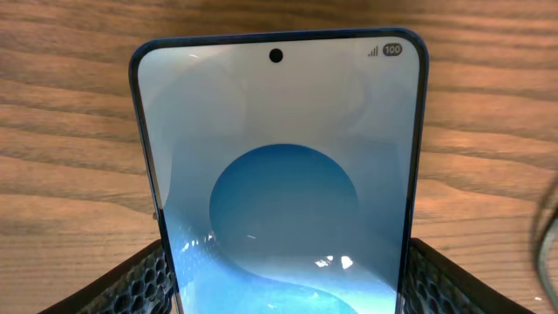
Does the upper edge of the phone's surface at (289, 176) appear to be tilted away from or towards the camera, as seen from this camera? Towards the camera
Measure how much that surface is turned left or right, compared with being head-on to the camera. 0°
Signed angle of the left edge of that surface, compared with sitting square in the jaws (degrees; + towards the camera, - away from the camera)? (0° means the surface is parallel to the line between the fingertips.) -2
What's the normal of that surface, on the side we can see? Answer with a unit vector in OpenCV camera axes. (-0.04, 0.31, -0.95)
